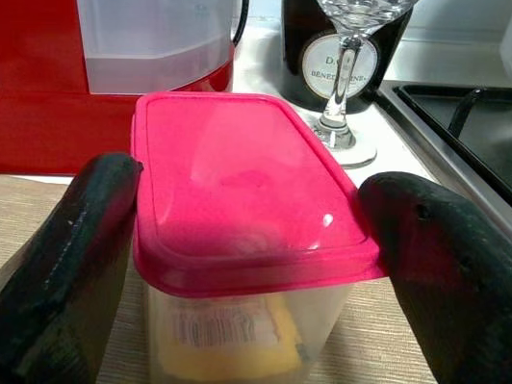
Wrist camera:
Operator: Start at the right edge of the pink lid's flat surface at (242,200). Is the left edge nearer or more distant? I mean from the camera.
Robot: Nearer.
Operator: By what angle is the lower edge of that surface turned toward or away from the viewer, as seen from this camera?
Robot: 53 degrees toward.
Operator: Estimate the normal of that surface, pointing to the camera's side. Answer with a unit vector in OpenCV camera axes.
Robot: [0.14, -0.80, -0.58]
